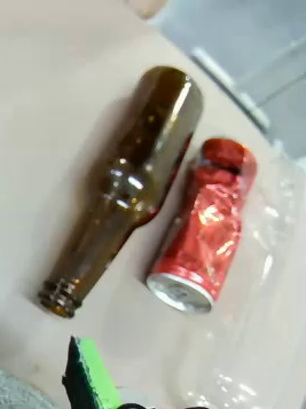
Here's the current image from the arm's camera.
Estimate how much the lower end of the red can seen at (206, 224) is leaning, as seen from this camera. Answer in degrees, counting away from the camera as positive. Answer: -29
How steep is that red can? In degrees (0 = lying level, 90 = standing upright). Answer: 1 degree
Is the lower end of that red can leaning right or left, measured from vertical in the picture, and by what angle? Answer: Left by 18 degrees
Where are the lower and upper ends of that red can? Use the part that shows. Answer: (174, 307) and (230, 139)
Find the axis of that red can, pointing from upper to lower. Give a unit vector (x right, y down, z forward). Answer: x=-0.35, y=0.81, z=-0.47
